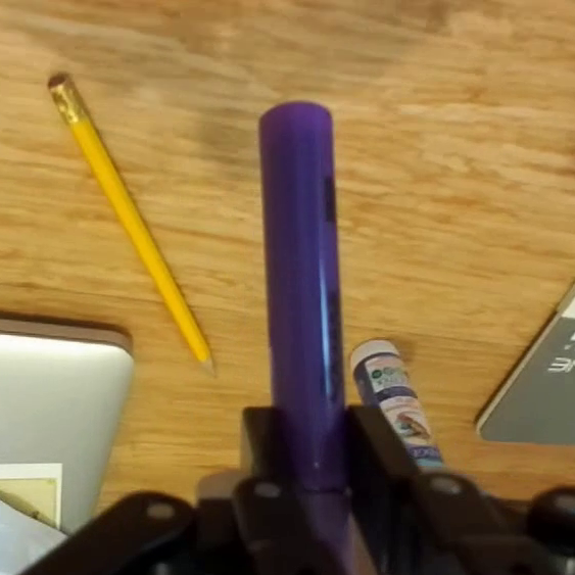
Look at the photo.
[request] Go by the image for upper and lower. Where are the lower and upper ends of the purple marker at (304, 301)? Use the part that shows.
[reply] (312, 492) and (296, 101)
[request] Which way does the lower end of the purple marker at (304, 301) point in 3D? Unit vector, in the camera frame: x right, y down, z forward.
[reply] (0.05, 0.98, -0.17)
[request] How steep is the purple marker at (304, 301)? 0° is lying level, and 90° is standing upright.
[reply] 50 degrees
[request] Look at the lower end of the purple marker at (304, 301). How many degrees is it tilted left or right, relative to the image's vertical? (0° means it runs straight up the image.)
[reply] Right by 2 degrees
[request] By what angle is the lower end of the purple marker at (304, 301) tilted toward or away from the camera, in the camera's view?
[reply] Toward the camera by 9 degrees
